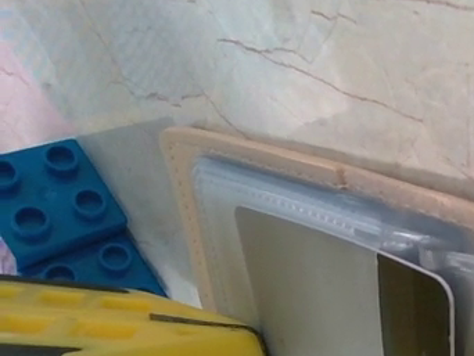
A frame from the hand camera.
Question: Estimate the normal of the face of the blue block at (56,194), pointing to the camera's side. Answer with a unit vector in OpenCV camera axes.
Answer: (0.28, -0.46, -0.84)

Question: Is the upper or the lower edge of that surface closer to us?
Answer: the lower edge

